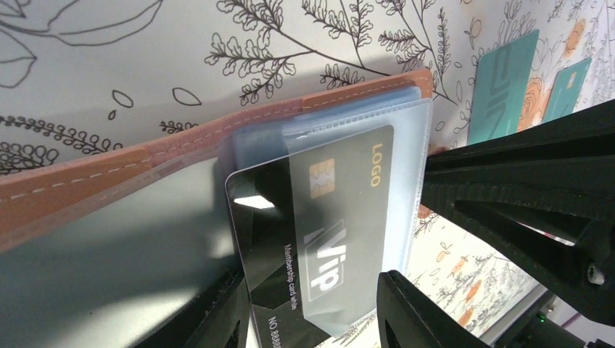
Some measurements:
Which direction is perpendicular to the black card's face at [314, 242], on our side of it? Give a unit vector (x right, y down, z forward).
x=0.56, y=0.35, z=-0.75

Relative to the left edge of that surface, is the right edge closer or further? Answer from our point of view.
Further

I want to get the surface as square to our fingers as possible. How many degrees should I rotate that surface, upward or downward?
Turn it upward by 1°

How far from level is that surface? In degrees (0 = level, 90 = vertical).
2°

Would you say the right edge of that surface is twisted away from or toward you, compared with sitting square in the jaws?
Away from me

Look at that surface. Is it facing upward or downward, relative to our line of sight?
Downward

